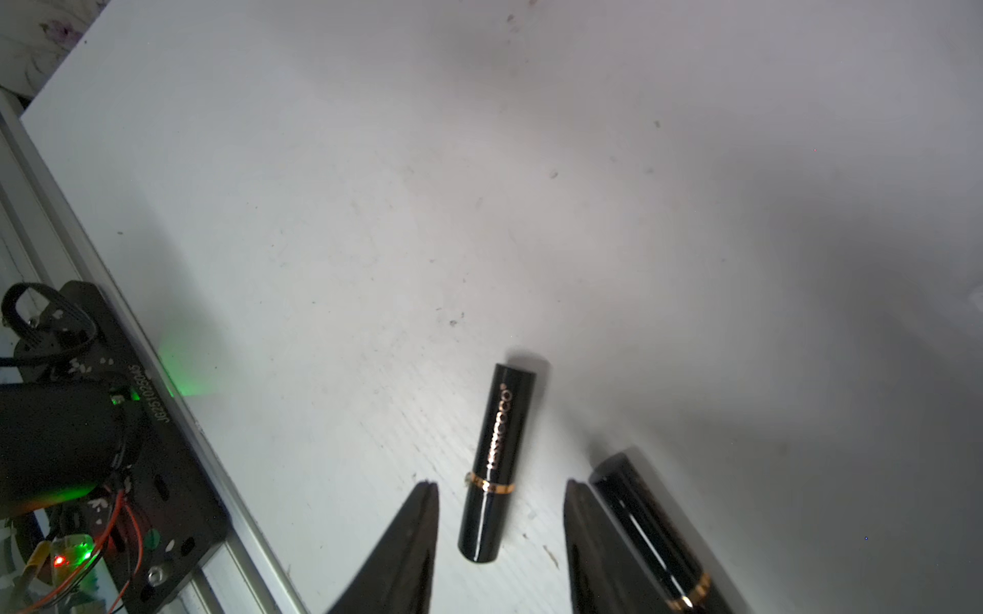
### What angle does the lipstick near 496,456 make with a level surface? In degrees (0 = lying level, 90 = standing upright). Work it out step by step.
Ends: lower 473,561; upper 516,368
Axis, upper to lower (right, down, forward): x=-0.24, y=0.97, z=-0.07
Up: x=-0.22, y=-0.13, z=-0.97
Result: 0°

